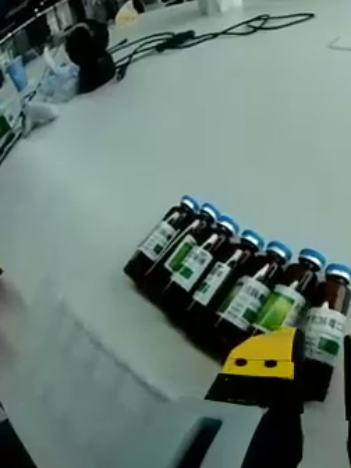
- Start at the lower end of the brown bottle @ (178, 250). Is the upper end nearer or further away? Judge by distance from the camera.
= further away
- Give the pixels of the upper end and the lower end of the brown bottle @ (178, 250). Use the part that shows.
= (215, 208) and (143, 292)
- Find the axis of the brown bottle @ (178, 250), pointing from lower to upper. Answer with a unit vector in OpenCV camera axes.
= x=0.67, y=-0.72, z=0.18
